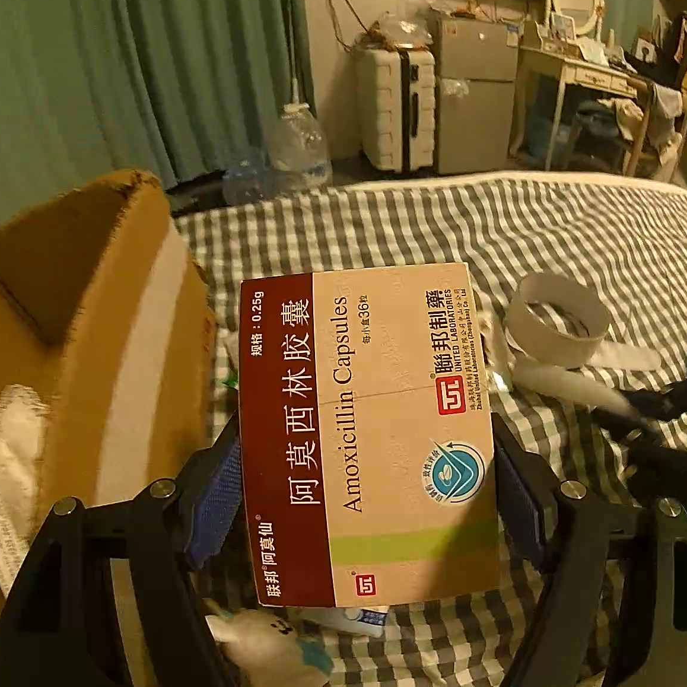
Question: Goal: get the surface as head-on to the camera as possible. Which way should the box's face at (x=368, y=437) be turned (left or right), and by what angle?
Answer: 0 deg.

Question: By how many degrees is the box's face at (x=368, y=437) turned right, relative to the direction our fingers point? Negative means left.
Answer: -2

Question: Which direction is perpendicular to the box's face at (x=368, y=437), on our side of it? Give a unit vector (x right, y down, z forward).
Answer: x=-0.07, y=-0.22, z=-0.97

